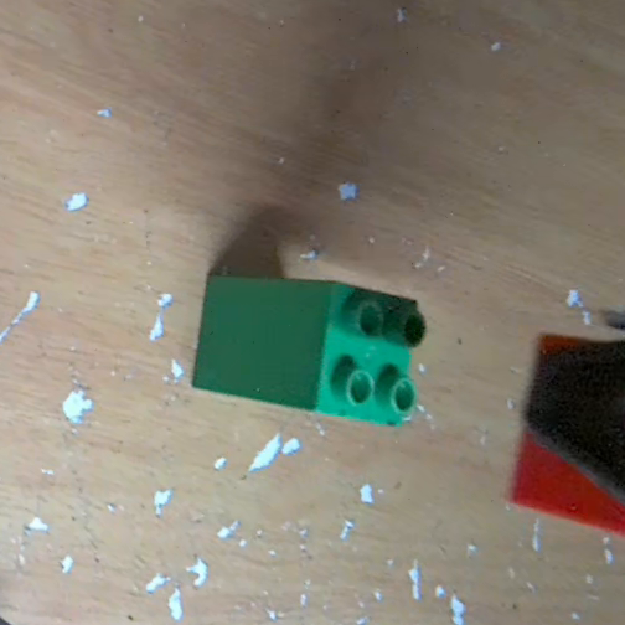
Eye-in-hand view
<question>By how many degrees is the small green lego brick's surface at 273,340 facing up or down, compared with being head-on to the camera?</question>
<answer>Up by 6 deg</answer>
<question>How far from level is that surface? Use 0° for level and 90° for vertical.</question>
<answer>88 deg</answer>
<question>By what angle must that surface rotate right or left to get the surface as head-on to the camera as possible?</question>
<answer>Turn it right by 40 deg</answer>
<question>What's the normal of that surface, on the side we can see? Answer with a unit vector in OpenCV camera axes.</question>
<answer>(-0.61, -0.09, -0.78)</answer>
